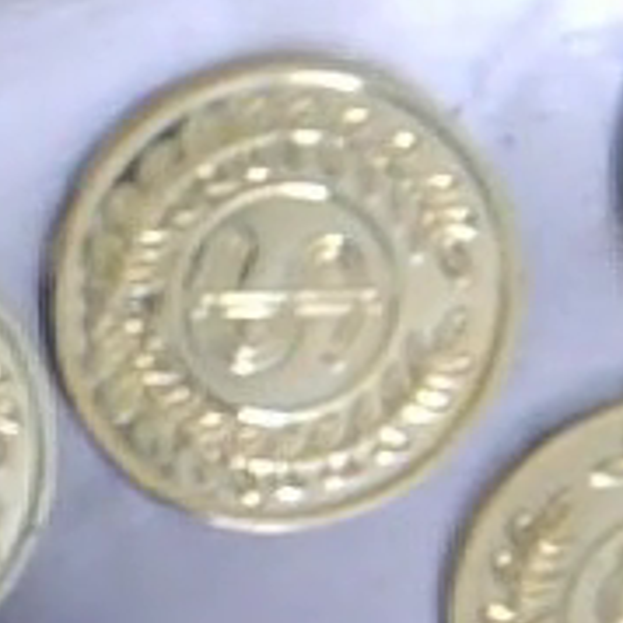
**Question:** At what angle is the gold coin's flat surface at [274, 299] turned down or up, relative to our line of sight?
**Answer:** up by 1°

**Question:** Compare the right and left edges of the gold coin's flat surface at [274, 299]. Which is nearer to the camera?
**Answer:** left

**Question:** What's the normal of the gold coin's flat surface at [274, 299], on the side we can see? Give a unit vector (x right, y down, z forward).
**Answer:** x=0.24, y=-0.01, z=-0.97

